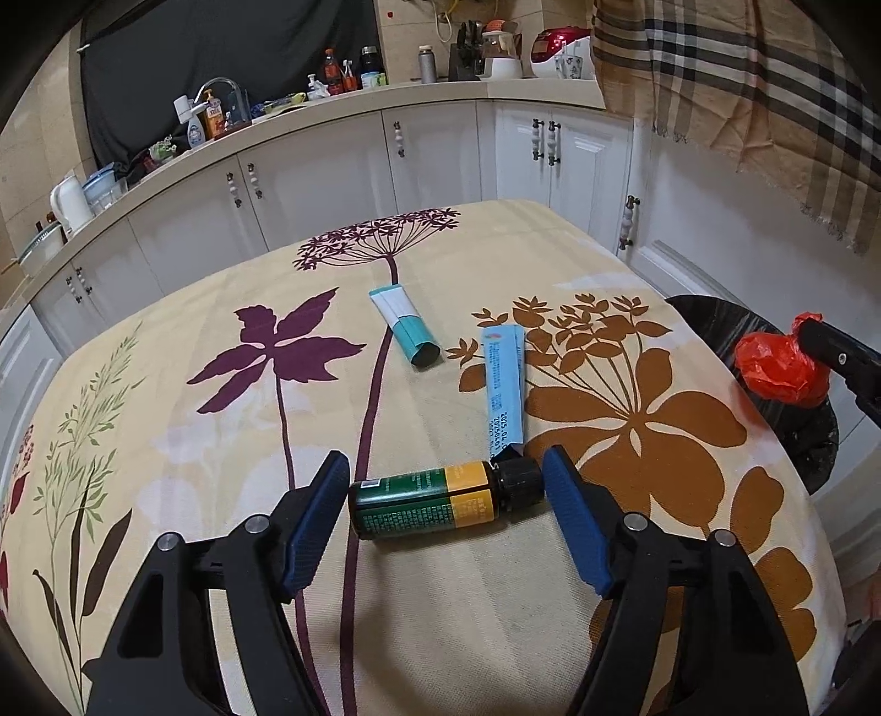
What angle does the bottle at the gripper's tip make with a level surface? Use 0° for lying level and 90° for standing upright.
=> 3°
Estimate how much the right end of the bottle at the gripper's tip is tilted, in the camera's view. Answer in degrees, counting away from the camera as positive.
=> 2
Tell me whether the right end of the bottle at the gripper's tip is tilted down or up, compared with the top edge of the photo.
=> up
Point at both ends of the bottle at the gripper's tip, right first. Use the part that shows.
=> (542, 478) and (349, 512)
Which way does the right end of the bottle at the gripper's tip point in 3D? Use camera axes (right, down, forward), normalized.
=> (0.98, -0.15, 0.08)
